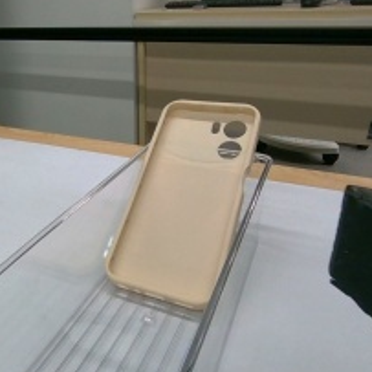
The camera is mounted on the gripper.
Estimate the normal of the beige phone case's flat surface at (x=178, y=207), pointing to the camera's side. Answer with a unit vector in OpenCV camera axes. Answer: x=-0.10, y=-0.55, z=-0.83
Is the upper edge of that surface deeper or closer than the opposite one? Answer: Deeper.
